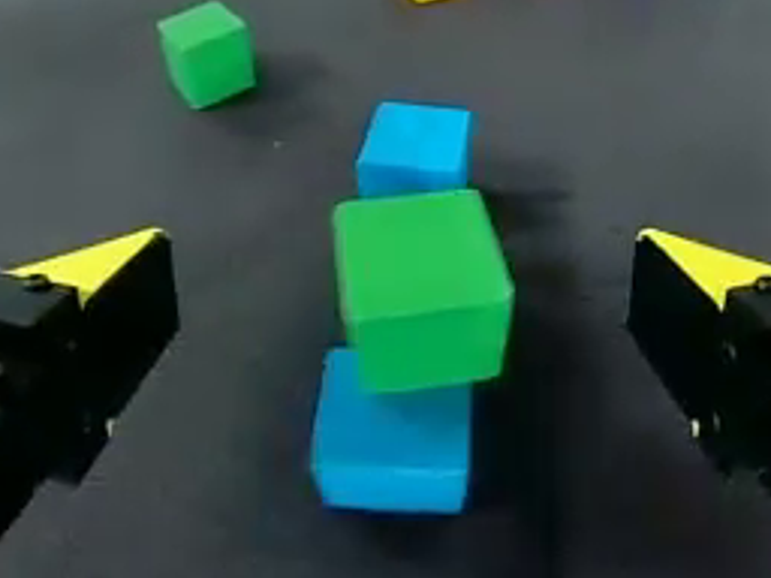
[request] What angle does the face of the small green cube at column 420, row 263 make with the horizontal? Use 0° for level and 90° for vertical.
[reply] 4°
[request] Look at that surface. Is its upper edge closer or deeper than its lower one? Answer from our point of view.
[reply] Deeper
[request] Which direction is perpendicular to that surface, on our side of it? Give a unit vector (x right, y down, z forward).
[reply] (-0.09, -0.65, -0.76)
